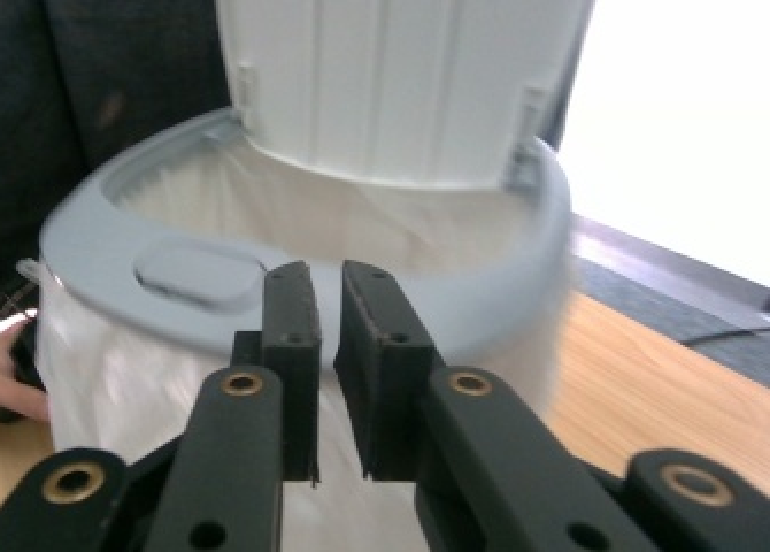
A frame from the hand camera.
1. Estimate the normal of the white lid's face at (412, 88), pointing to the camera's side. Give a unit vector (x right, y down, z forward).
[-0.31, 0.44, -0.85]
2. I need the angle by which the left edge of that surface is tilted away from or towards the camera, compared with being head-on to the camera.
away by 15 deg
